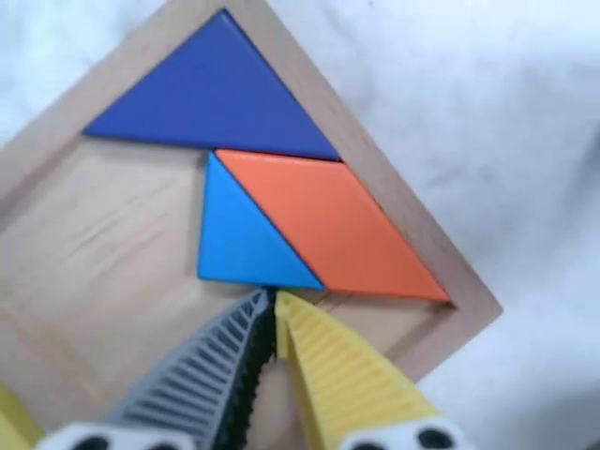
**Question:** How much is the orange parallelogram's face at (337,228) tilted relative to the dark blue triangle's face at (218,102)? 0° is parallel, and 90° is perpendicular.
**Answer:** 2 deg

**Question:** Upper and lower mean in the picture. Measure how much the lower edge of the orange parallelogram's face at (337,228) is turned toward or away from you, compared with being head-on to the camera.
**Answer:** away from me by 5 deg

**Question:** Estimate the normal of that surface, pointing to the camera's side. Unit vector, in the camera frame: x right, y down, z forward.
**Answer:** (0.06, 0.08, -0.99)

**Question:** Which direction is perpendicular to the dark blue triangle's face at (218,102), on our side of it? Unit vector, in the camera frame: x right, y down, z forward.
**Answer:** (0.04, 0.10, -0.99)

